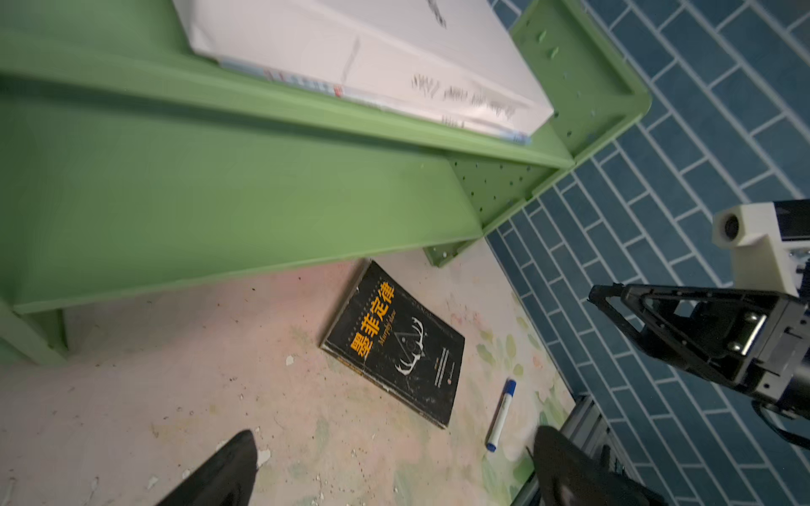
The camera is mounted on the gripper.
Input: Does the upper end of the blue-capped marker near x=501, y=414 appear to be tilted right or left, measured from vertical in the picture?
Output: Right.
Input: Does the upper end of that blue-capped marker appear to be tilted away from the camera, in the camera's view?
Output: Yep.
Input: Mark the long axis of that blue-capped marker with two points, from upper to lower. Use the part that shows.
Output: x=513, y=379 and x=489, y=451
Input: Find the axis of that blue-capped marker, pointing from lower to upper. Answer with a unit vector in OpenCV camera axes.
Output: [0.51, -0.42, 0.75]
